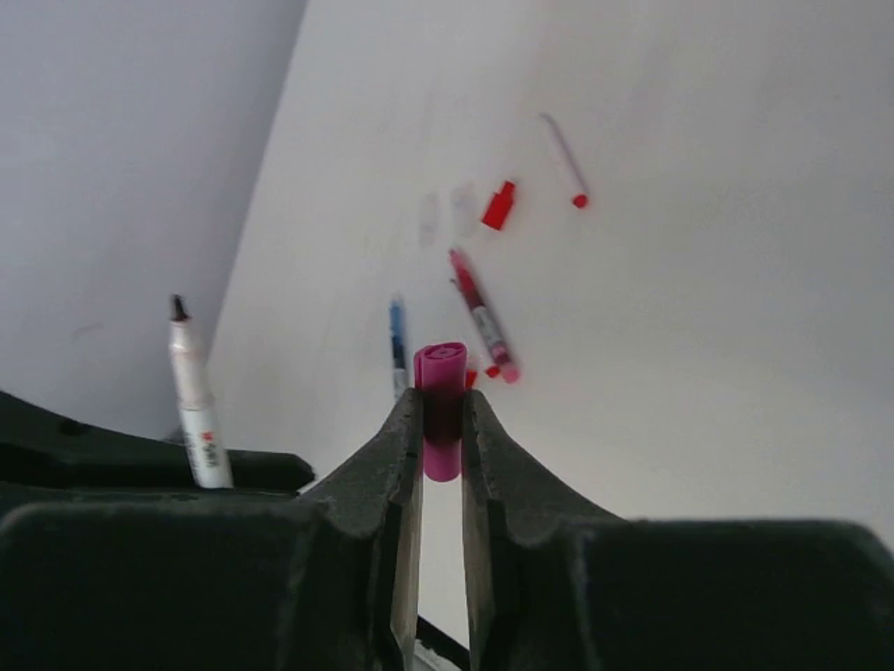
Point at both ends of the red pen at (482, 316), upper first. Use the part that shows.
(450, 250) and (513, 382)
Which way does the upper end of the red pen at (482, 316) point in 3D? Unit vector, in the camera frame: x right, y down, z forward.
x=-0.33, y=-0.78, z=0.54
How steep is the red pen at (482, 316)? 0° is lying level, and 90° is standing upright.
1°
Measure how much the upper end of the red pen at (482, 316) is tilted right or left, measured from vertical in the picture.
Left by 26°
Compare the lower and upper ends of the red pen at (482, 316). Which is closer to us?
Lower
